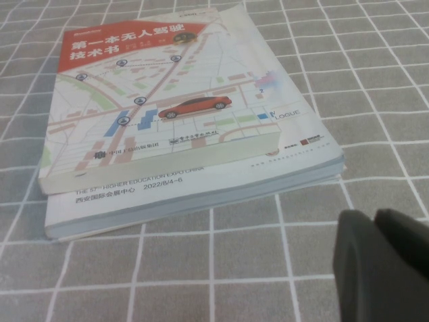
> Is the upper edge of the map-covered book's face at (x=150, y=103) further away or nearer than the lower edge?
further away
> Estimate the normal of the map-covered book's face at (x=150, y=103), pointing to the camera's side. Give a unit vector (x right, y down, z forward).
(-0.08, -0.73, -0.67)
